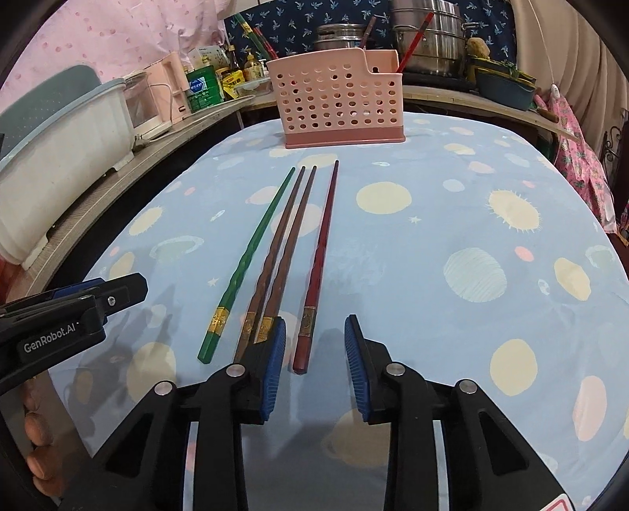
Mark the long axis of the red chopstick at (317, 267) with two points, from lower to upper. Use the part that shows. (298, 374) and (336, 160)
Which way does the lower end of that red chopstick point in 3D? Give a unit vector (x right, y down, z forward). (-0.14, 0.72, -0.68)
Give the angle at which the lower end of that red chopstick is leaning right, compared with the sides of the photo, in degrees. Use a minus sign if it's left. -10
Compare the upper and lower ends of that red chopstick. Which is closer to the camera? The lower end.
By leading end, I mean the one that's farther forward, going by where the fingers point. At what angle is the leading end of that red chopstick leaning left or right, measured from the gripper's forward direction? Right by 10°.
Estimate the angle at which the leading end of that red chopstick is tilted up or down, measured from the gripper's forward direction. Up by 34°.
